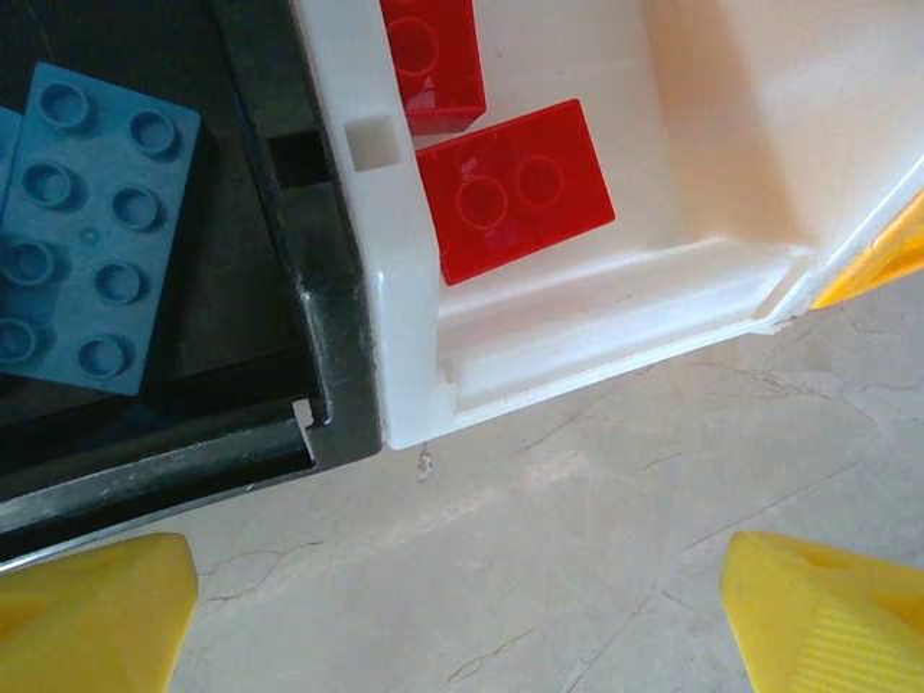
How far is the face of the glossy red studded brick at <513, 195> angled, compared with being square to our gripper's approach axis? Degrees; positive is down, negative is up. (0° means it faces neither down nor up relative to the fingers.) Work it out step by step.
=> Normal (right, down, forward): [0.34, 0.12, -0.93]
Fingers: [-0.02, -0.44, 0.90]
Result: -18
